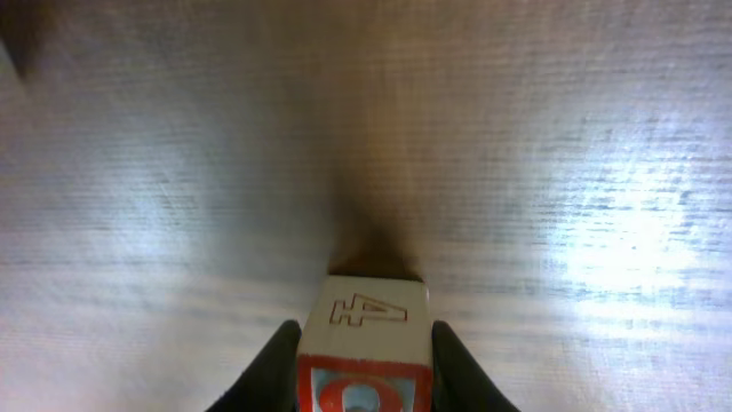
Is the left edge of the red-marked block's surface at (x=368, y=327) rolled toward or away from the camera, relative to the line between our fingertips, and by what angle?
toward by 2 degrees

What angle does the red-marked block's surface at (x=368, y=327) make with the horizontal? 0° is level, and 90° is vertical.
74 degrees

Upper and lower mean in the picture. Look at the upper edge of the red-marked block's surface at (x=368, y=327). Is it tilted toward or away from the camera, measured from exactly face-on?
away

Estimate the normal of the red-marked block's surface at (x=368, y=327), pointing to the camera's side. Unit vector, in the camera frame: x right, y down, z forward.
x=0.04, y=-0.96, z=-0.29

